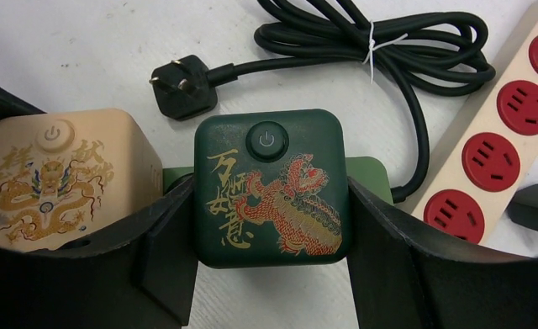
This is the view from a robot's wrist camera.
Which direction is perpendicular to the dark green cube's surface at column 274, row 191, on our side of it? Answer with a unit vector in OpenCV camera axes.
(-0.04, -0.16, -0.99)

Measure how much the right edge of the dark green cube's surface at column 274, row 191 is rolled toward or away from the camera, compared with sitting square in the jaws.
1 degree toward

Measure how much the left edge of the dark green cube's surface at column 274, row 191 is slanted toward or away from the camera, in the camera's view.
1 degree away

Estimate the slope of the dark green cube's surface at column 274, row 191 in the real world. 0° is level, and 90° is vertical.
5 degrees

